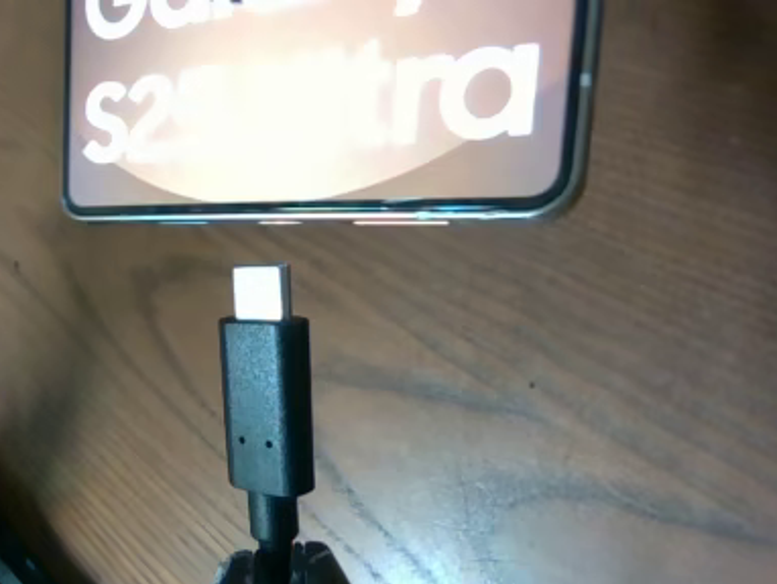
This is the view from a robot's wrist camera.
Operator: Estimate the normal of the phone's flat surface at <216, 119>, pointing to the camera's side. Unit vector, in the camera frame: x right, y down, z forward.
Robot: (-0.28, -0.02, -0.96)
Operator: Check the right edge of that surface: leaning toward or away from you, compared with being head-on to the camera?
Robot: Toward
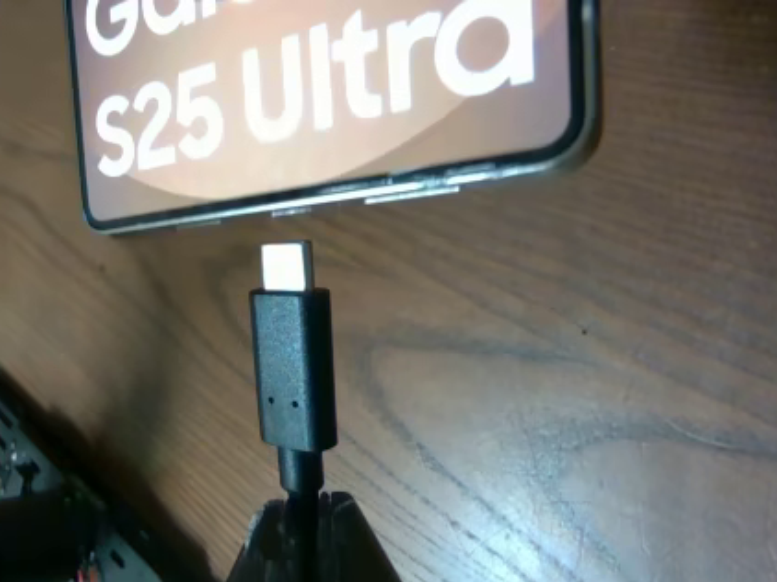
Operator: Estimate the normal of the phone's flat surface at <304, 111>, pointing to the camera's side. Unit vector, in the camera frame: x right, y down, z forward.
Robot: (-0.40, 0.07, -0.91)
